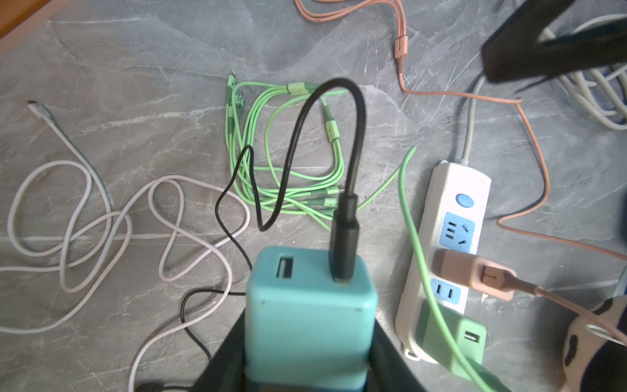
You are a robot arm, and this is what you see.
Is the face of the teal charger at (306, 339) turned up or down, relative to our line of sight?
Down
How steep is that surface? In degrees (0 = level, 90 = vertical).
21°
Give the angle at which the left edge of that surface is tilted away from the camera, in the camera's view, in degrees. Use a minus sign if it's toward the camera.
-1
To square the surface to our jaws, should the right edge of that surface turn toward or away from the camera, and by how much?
0°
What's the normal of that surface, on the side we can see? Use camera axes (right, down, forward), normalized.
x=0.04, y=0.24, z=-0.97
